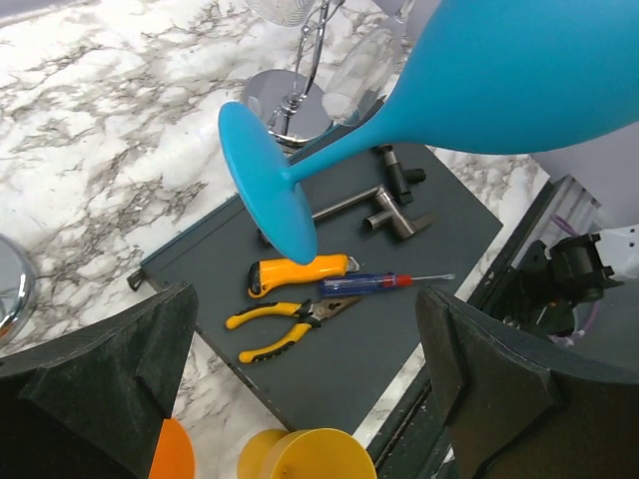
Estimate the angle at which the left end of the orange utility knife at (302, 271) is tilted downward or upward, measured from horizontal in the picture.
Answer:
down by 10 degrees
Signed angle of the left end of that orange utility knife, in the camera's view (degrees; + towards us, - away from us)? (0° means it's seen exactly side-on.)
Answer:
25
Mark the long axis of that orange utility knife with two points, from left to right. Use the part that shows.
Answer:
(246, 281) and (358, 261)
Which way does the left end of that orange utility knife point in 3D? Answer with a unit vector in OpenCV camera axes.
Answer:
x=-0.88, y=0.11, z=-0.47
